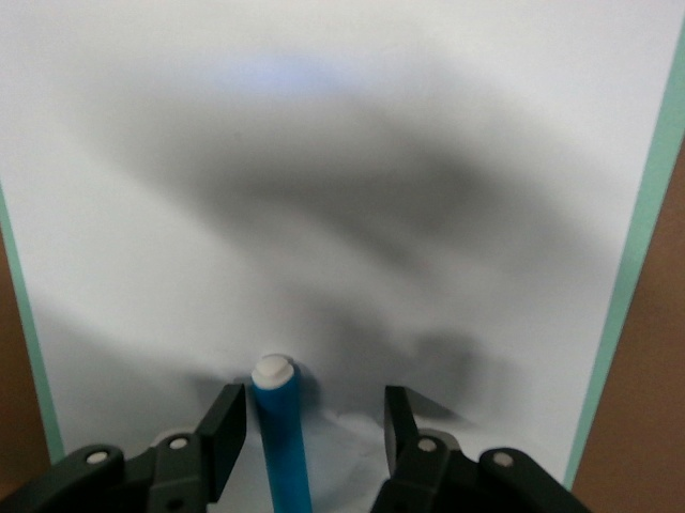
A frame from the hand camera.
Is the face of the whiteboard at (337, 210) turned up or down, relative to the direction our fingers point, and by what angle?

11° down.

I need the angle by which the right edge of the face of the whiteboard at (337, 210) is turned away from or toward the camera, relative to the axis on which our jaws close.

5° toward.

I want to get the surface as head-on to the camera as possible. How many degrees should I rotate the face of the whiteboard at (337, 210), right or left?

Turn it 6° right.

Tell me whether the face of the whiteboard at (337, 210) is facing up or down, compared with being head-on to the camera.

Down.

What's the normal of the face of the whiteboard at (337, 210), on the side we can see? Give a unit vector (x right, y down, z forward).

x=-0.09, y=0.30, z=-0.95

